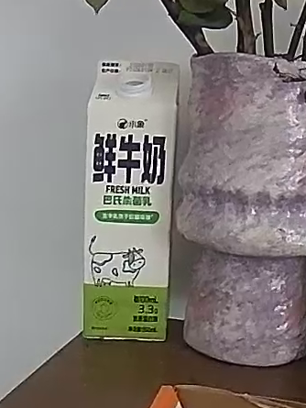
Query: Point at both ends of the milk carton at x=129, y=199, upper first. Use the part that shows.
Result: x=137, y=60 and x=126, y=339
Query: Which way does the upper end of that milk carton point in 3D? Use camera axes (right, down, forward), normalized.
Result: [0.04, -0.99, -0.14]
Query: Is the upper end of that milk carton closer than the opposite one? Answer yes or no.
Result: yes
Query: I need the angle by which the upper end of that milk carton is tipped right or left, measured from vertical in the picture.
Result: right by 2°
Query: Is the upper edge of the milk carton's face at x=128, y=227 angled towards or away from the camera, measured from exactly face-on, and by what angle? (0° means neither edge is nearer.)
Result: towards by 10°
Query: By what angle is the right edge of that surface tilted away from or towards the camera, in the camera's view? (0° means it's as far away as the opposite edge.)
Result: towards by 6°
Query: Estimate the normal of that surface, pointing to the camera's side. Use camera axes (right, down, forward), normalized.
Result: [-0.07, 0.14, -0.99]
